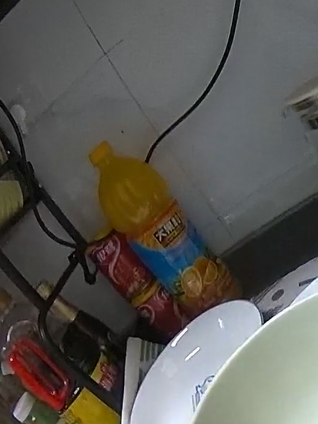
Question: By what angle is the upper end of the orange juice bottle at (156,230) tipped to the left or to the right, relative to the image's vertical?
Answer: 36 degrees left

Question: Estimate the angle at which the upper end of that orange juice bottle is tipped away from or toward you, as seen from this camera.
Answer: 5 degrees toward

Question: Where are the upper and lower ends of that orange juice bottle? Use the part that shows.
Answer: (98,144) and (221,313)

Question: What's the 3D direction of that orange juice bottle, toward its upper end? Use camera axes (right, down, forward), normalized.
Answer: x=-0.61, y=-0.79, z=-0.06

